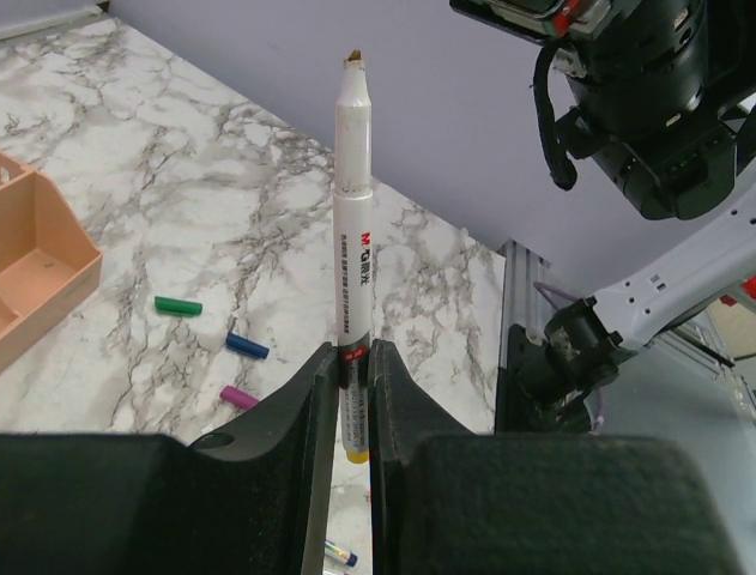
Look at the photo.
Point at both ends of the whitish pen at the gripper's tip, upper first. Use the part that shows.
x=353, y=50 and x=354, y=463
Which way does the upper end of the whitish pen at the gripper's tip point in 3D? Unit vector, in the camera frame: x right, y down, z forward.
(0.02, -0.89, -0.46)
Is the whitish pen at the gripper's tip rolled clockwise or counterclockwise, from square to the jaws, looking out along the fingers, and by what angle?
1 degree clockwise.
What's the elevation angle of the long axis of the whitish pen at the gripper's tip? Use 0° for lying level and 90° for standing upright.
58 degrees.
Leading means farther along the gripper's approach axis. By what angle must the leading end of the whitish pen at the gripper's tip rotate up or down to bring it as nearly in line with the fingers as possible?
Turn it 68 degrees down.
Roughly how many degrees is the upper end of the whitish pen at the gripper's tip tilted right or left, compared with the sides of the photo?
0 degrees.
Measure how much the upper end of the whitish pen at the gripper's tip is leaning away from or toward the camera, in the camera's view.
29 degrees toward the camera.
